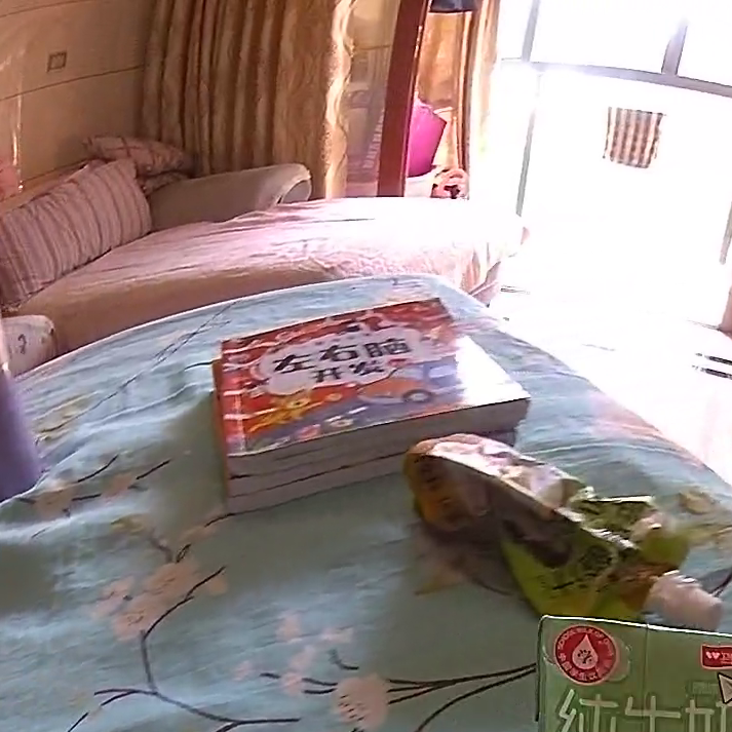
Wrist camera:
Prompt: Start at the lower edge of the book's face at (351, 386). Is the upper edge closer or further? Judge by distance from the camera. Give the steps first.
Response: Normal (right, down, forward): (-0.04, -0.92, -0.39)
Result: Further.

